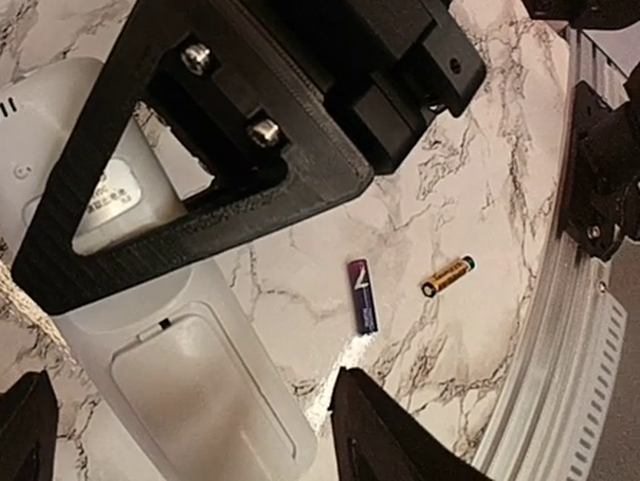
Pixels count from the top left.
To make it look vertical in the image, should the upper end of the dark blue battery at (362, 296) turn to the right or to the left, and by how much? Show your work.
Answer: Ends: upper (356, 260); lower (368, 333)
Result: Turn it right by 10 degrees.
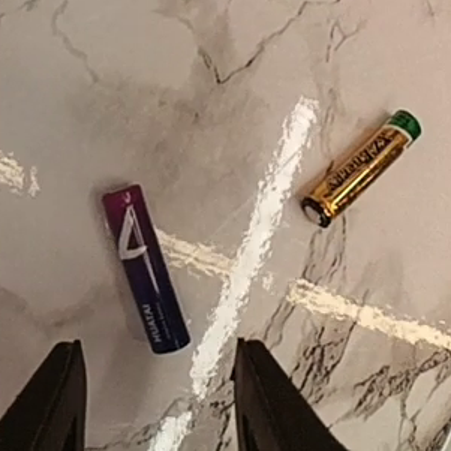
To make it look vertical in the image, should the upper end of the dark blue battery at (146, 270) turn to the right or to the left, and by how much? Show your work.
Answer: Ends: upper (120, 188); lower (173, 352)
Result: Turn it right by 18 degrees.
